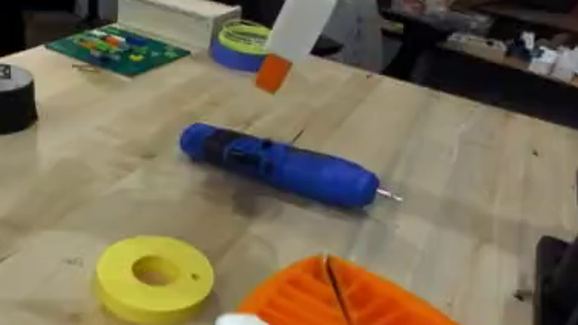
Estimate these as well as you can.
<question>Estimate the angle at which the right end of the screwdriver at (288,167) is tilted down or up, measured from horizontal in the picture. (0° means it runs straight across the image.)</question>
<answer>17 deg down</answer>
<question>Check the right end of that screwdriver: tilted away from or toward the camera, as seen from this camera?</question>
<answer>toward</answer>
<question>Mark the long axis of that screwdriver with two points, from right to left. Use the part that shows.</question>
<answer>(400,201) and (181,135)</answer>
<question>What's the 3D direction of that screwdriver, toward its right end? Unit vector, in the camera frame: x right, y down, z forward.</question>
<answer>[0.94, 0.29, -0.18]</answer>
